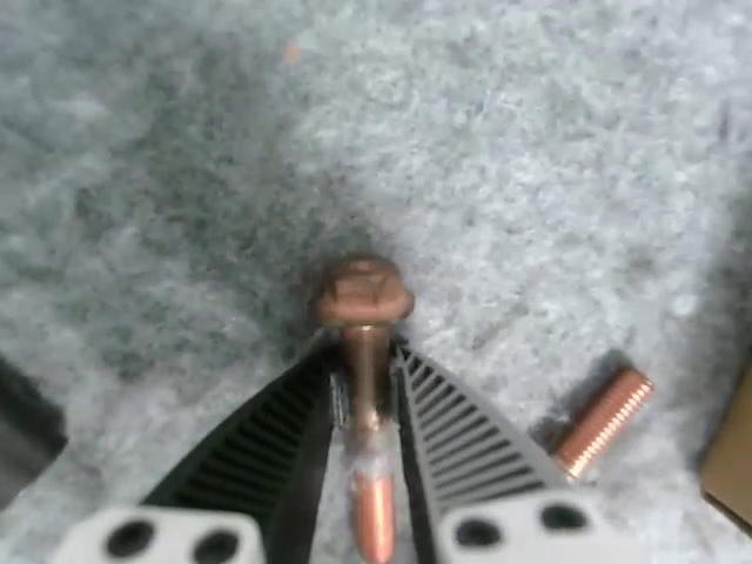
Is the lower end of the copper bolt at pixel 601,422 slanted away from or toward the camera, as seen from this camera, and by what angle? 6° toward the camera
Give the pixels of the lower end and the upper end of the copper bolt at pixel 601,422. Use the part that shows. 561,469 and 642,374
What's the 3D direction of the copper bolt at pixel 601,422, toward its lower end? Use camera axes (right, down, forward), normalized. x=-0.66, y=0.75, z=-0.03
